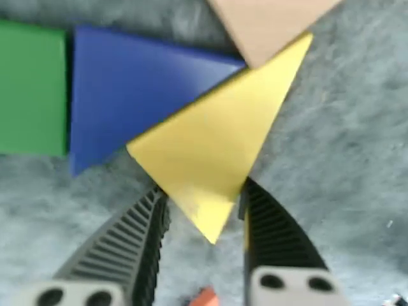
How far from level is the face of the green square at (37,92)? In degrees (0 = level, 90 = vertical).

1 deg

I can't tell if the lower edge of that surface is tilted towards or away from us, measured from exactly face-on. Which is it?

Away

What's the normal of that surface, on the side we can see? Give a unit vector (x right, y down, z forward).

(0.25, 0.51, -0.82)

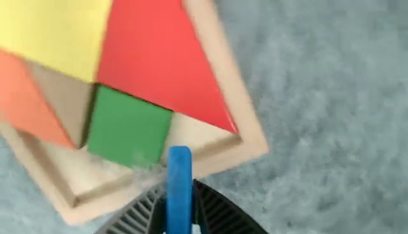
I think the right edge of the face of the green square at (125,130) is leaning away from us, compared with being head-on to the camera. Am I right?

No

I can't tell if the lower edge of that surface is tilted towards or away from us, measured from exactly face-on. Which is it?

Away

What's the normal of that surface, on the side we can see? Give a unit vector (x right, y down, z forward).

(-0.12, 0.27, -0.96)

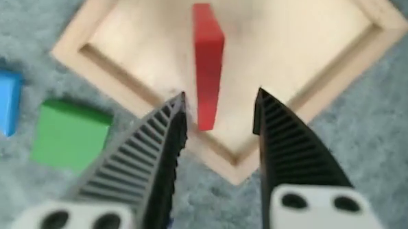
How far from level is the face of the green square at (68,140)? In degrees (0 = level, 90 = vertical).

2 deg

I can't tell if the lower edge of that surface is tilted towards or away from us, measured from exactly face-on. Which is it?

Away

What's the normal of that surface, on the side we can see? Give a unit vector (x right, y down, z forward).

(0.00, 0.46, -0.89)

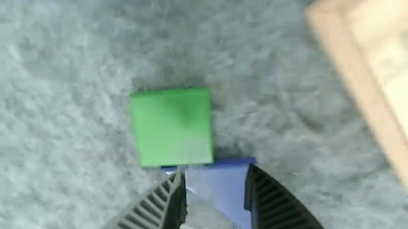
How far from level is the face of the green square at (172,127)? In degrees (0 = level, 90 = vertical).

1 deg

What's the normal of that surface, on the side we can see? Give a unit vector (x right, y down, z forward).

(-0.02, 0.36, -0.93)

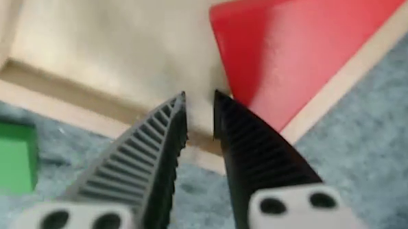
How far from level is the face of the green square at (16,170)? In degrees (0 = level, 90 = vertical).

7 deg

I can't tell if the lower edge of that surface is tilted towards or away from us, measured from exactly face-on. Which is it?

Away

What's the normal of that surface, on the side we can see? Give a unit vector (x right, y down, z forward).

(0.11, 0.67, -0.73)

